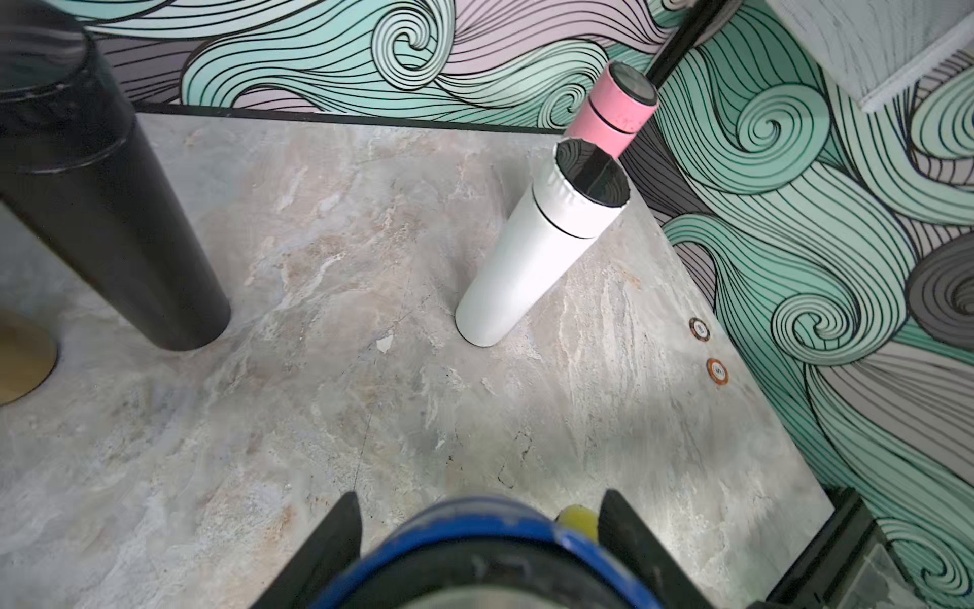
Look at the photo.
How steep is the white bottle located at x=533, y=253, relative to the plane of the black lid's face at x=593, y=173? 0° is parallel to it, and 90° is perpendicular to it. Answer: 89 deg.
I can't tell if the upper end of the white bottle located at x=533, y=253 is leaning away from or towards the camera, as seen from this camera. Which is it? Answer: Towards the camera.
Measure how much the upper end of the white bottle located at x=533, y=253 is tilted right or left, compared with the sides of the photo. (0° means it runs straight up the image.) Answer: Right by 37 deg.
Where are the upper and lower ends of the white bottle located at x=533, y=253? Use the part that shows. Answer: x=609, y=154 and x=467, y=340
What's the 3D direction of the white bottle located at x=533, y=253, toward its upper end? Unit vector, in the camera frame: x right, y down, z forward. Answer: x=0.36, y=-0.46, z=-0.81
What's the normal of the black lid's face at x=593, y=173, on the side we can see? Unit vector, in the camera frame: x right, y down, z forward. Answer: x=0.36, y=-0.46, z=-0.82
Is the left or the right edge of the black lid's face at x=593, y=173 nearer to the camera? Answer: The left edge.
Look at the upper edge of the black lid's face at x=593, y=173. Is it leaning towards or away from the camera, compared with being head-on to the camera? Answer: Away from the camera.
